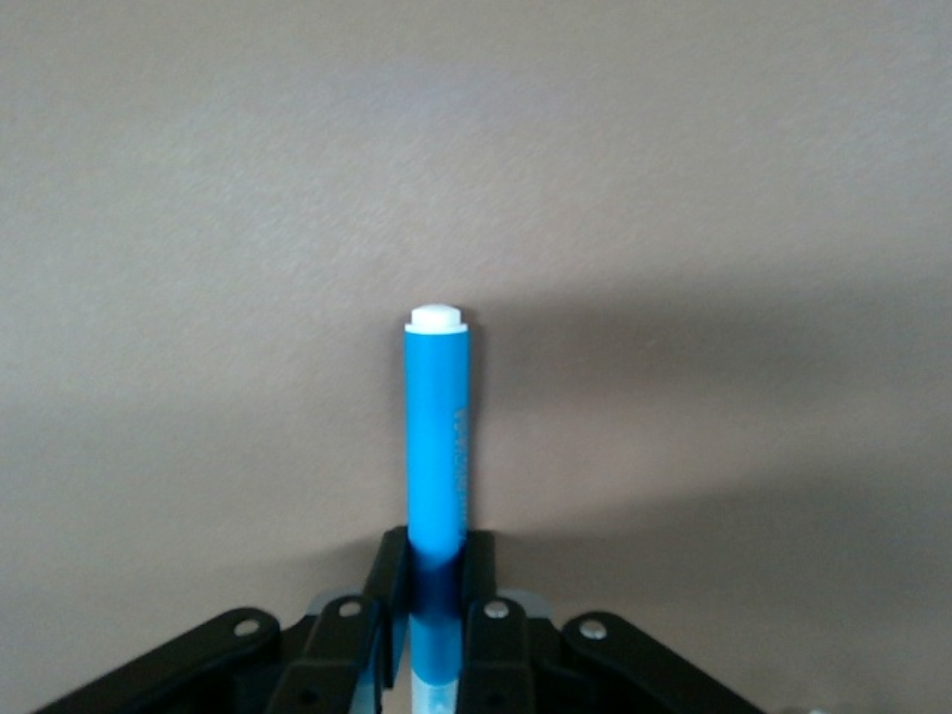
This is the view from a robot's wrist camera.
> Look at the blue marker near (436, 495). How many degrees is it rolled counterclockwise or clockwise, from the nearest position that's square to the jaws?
2° CW
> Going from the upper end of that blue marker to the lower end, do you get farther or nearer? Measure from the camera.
farther
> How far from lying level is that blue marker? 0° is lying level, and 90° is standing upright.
2°
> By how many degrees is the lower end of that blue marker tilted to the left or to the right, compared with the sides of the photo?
0°
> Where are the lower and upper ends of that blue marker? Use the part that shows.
(435, 713) and (438, 305)
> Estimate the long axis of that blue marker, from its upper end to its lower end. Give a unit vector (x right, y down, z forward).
x=-0.02, y=0.99, z=0.17
